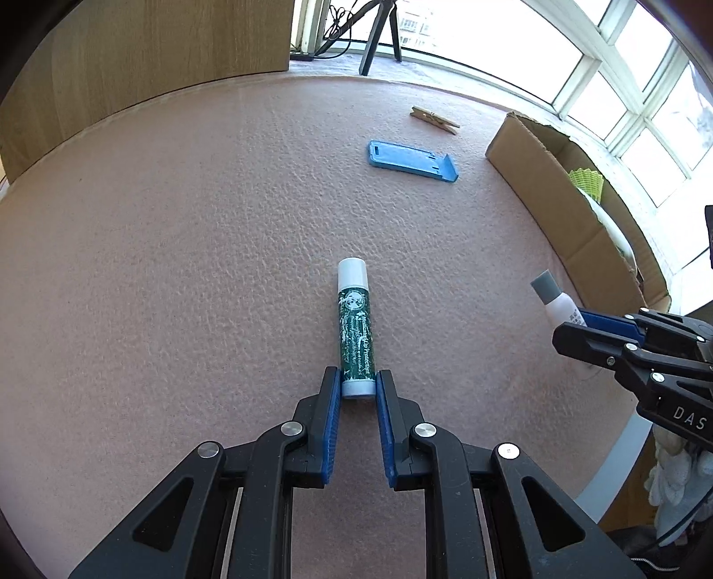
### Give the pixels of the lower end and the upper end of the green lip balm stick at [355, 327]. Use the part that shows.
[357, 397] and [353, 257]

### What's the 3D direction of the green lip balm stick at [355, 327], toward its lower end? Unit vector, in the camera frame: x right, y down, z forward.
x=0.03, y=0.87, z=-0.50

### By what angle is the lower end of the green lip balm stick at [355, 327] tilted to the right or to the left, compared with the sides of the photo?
2 deg to the right

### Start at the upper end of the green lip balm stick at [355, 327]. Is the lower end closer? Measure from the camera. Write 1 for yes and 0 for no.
1

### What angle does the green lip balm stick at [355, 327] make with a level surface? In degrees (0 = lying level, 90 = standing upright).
2 deg

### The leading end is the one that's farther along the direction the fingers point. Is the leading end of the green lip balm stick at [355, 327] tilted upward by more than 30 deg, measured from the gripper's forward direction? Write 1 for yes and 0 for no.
1

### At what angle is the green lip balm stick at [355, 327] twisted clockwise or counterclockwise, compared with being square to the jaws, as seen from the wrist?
3 deg counterclockwise

